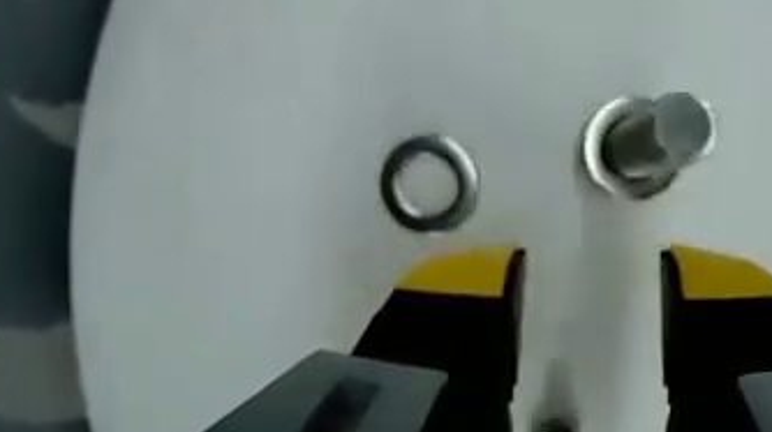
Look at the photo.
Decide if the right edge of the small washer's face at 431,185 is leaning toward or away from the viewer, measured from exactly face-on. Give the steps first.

Normal (right, down, forward): [-0.23, 0.04, -0.97]
Result: Toward

